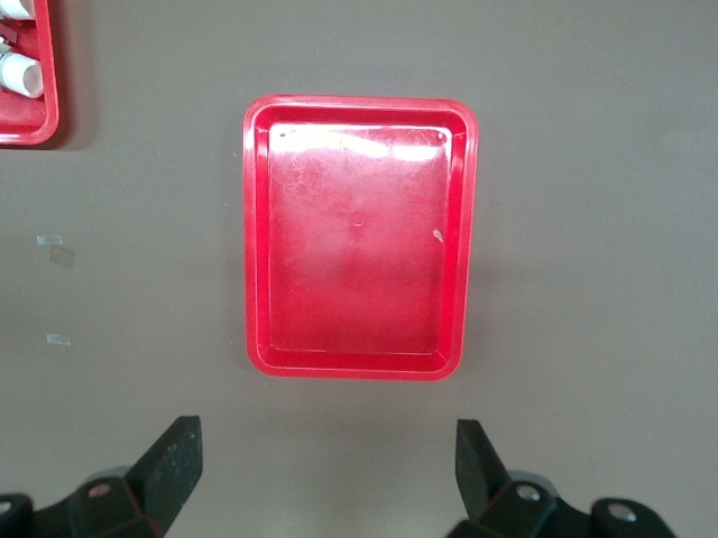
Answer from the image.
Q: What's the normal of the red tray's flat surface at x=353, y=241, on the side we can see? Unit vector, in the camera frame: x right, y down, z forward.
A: x=-0.02, y=0.18, z=-0.98
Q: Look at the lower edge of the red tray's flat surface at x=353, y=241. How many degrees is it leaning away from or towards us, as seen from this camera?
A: 7° away
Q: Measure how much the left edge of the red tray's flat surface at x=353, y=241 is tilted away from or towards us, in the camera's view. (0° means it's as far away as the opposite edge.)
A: 2° away
